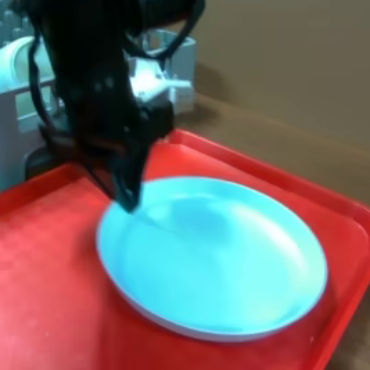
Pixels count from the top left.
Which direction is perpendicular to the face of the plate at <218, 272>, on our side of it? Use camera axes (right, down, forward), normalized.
[0.11, -0.83, -0.55]
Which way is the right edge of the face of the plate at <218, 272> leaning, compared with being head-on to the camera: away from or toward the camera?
away from the camera
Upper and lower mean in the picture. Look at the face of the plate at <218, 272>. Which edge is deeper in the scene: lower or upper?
the upper edge
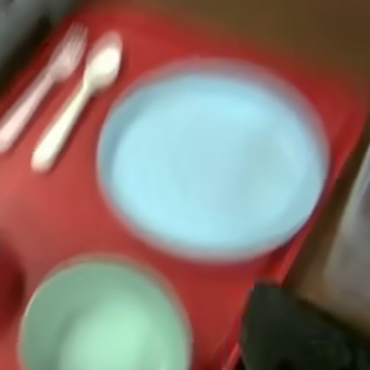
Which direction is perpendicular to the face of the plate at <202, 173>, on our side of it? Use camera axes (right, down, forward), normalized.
[0.03, -0.43, -0.90]
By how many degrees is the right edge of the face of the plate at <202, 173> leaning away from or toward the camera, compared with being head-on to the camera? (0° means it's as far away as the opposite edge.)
3 deg away from the camera
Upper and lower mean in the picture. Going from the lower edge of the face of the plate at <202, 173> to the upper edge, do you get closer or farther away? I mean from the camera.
farther away
